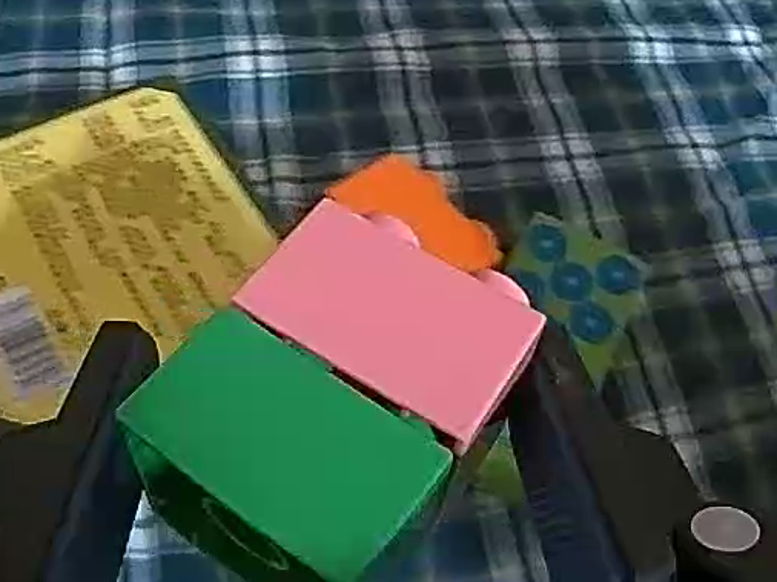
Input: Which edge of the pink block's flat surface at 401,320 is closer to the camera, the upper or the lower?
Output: the lower edge
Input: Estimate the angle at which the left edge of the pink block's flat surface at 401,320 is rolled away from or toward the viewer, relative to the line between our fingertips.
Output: 1 degree toward the viewer
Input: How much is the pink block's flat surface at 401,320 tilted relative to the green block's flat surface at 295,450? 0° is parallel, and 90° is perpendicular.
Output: 2 degrees
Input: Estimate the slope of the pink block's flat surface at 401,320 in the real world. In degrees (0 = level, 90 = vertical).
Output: 5 degrees
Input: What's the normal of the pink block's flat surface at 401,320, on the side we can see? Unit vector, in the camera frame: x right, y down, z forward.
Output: [0.08, -0.51, -0.86]
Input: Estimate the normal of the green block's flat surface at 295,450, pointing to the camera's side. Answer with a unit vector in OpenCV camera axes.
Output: [0.06, -0.49, -0.87]
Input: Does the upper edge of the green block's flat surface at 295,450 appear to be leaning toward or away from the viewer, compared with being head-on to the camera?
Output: away from the viewer
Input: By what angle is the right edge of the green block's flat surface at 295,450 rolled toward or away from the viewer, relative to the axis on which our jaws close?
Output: 0 degrees
